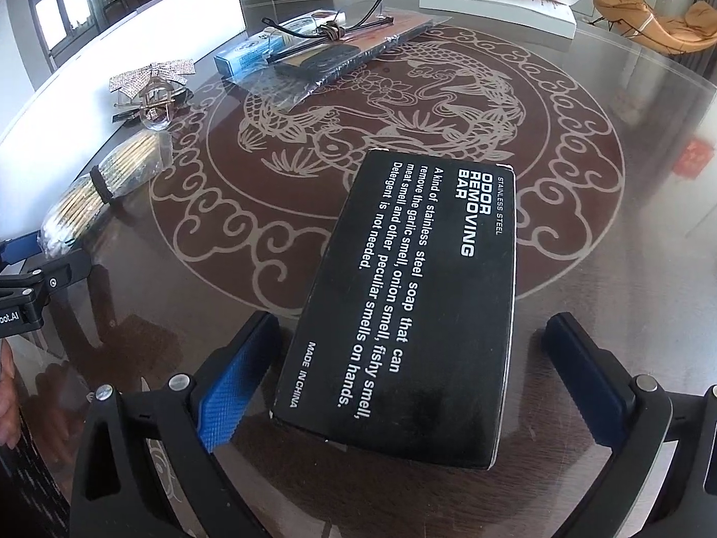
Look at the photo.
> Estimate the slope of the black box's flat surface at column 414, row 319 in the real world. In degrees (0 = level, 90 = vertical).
1 deg
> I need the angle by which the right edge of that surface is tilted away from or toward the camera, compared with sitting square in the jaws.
0 deg
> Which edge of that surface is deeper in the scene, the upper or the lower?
the upper edge
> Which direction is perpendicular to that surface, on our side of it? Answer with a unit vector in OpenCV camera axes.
(-0.14, -0.45, -0.88)
